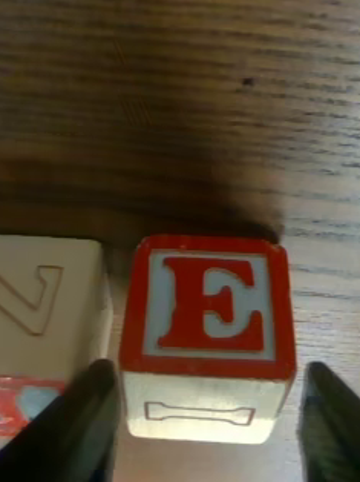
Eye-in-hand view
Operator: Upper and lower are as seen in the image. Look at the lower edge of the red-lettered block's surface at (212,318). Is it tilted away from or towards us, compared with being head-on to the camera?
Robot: Towards us.
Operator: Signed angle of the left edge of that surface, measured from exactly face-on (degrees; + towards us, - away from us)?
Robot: 5
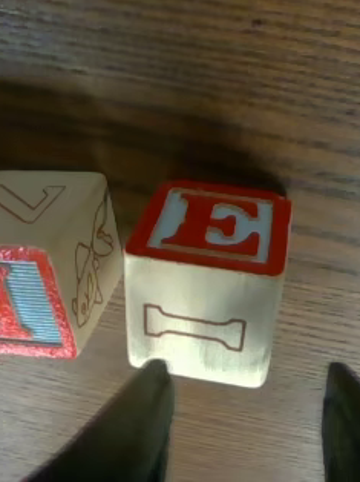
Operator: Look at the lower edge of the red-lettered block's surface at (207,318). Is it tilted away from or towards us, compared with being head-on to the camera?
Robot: Away from us.
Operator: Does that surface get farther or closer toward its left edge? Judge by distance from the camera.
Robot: Farther.
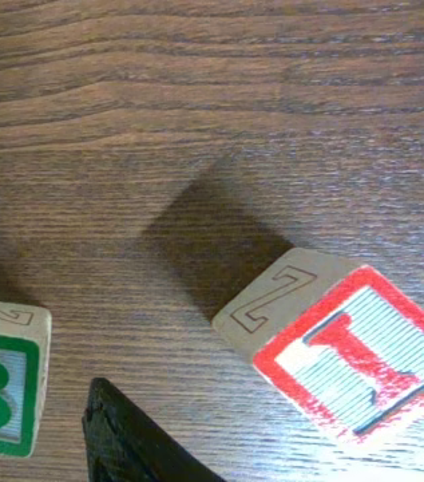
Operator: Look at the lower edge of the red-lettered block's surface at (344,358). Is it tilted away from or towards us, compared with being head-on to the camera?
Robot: Away from us.
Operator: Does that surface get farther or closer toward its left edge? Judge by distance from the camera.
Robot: Closer.
